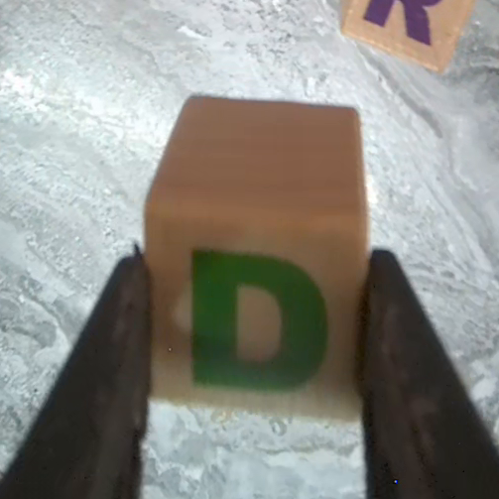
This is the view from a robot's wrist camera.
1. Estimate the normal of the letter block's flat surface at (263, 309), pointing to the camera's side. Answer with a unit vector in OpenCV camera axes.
[-0.10, 0.57, -0.81]
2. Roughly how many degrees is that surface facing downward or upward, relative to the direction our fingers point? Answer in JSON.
{"direction": "up", "degrees": 16}
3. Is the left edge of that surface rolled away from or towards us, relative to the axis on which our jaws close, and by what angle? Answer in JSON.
{"direction": "away", "degrees": 6}
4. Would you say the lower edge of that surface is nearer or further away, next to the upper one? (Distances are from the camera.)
further away
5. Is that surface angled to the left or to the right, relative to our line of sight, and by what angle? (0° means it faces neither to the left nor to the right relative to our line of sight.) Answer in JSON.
{"direction": "left", "degrees": 6}
